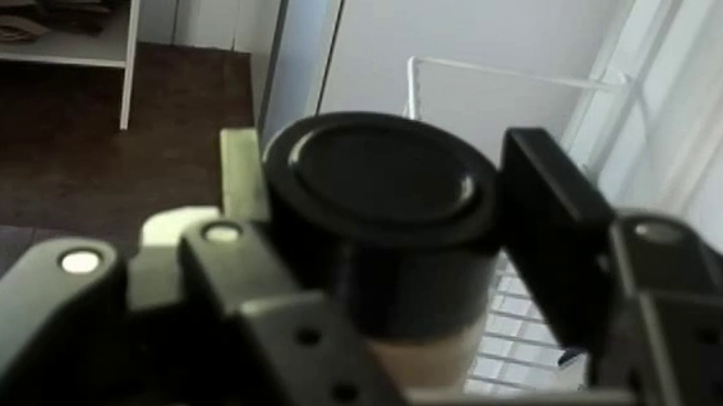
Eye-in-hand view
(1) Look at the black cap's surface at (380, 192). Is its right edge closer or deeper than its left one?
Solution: deeper
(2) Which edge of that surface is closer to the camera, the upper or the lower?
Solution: lower
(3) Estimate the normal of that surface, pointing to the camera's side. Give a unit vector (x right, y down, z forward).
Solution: x=0.17, y=-0.82, z=-0.54
